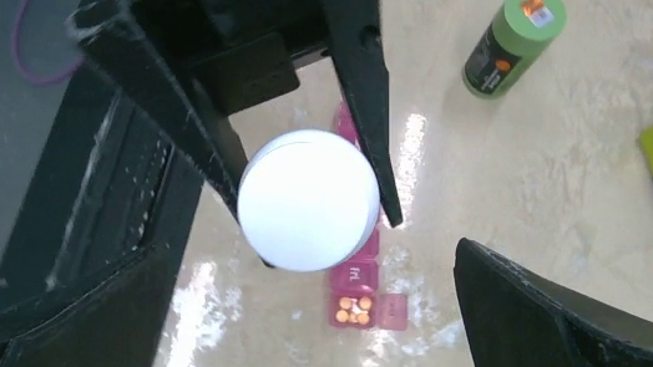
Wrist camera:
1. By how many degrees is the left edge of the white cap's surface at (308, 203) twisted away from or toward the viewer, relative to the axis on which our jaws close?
Away from the viewer by 1°.
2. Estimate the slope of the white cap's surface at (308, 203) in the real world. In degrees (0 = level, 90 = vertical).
21°.
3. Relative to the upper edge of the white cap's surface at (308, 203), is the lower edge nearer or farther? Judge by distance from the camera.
Farther.
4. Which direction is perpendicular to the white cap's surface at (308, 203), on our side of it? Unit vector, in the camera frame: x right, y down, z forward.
(0.01, 0.10, -0.99)
